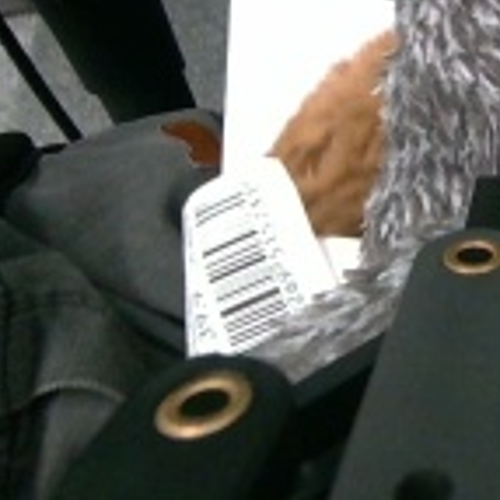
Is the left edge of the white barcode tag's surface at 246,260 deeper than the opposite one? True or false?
true
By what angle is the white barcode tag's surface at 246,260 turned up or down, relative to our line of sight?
23 degrees up
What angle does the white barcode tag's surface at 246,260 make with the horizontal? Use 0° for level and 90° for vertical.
2 degrees
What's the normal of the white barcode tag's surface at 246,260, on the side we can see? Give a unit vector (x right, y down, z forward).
(-0.42, -0.36, -0.83)
